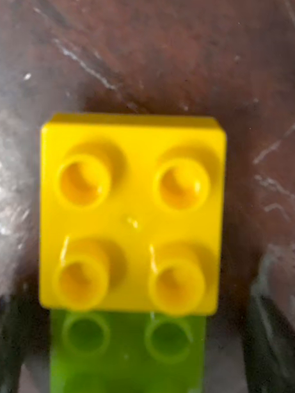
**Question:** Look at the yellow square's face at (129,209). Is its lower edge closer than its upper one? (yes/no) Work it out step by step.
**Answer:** Normal (right, down, forward): [0.03, 0.33, -0.94]
Result: No

